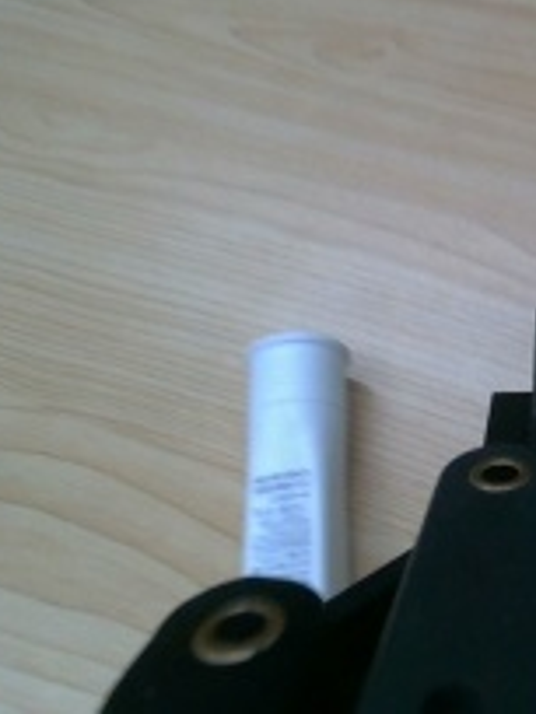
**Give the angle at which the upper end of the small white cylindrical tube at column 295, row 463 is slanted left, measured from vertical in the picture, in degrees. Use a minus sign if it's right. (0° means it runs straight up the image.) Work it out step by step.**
Ends: upper column 296, row 333; lower column 293, row 601
Result: -1

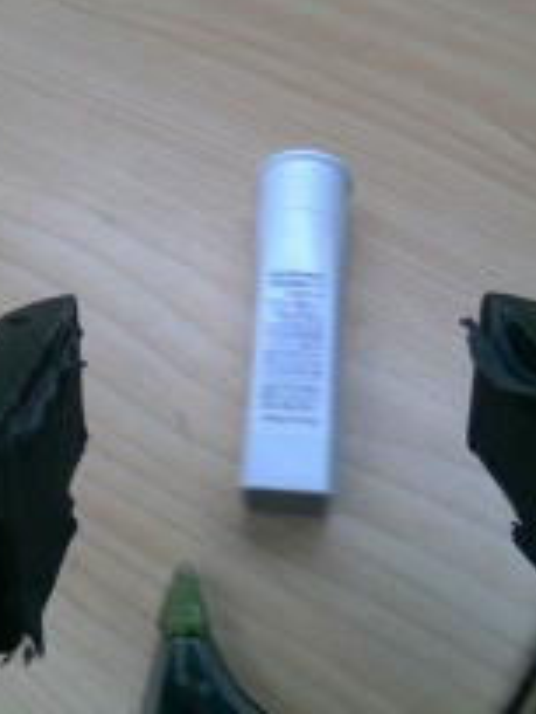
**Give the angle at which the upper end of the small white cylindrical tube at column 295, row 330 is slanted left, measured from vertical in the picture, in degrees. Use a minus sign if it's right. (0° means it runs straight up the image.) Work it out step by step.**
Ends: upper column 308, row 153; lower column 282, row 511
Result: -4

